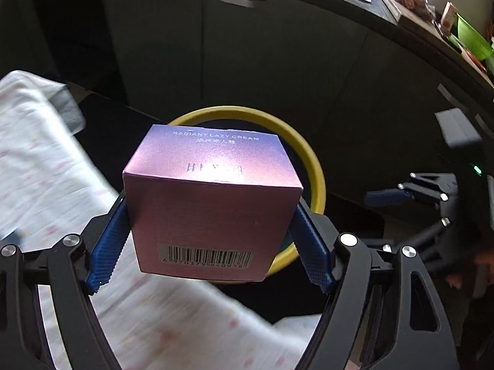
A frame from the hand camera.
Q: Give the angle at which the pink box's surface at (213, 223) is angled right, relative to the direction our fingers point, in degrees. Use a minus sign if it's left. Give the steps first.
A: Normal (right, down, forward): (0.11, 0.60, -0.79)
Fingers: (-0.17, -0.47, 0.87)
Result: -3
